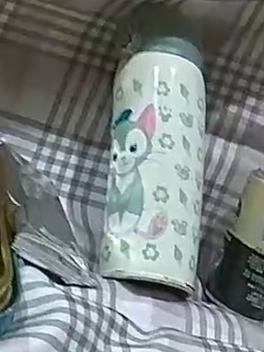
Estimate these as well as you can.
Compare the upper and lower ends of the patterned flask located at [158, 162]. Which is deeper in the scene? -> upper
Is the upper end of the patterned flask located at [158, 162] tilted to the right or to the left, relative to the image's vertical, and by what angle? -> right by 3°
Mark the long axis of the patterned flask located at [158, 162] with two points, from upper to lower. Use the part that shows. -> [159, 34] and [148, 291]
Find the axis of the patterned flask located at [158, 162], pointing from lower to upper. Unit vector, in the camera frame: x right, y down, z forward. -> x=0.08, y=-0.94, z=0.32
